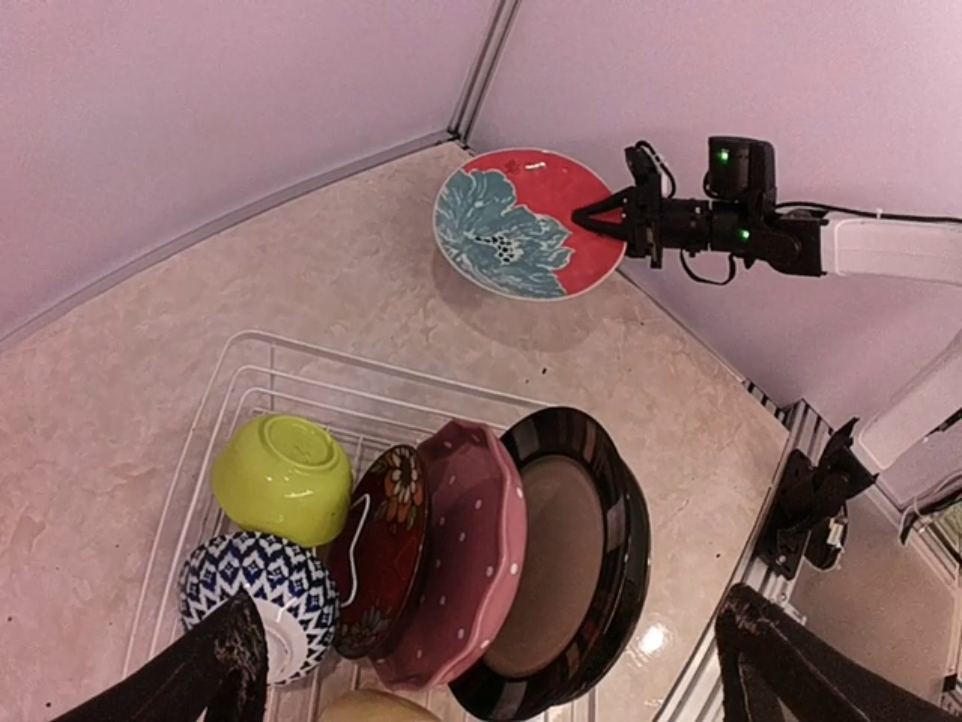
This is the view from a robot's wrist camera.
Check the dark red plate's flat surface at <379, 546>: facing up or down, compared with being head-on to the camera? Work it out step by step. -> Normal (right, down, forward): (-0.75, -0.35, -0.57)
Result: Up.
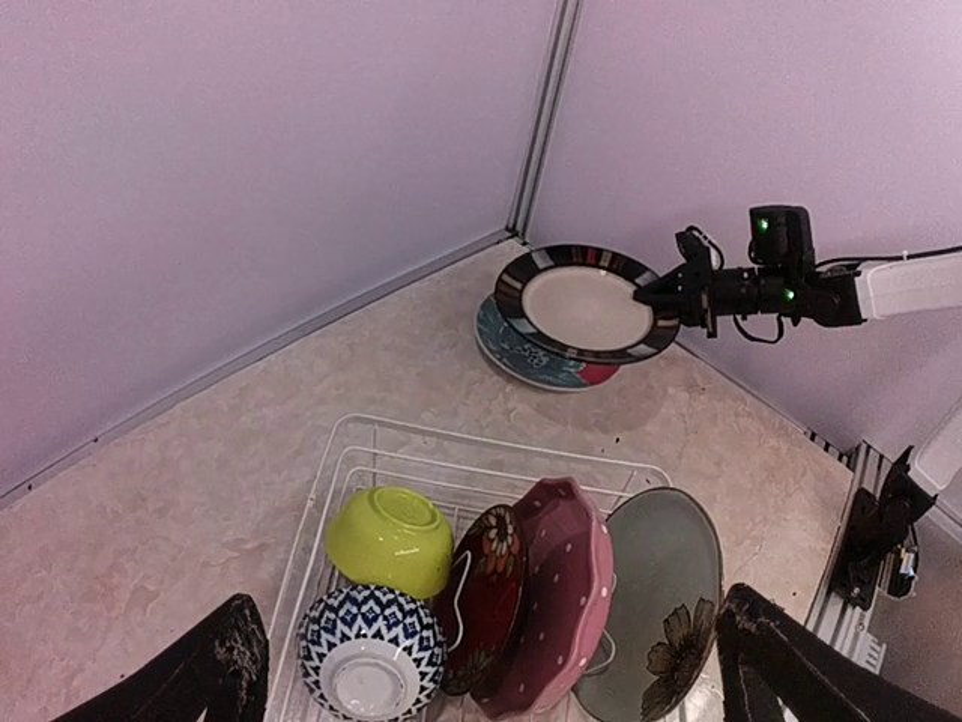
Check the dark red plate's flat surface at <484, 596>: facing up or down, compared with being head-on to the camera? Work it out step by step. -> Normal (right, down, forward): (-0.84, -0.38, -0.38)
Result: Up.
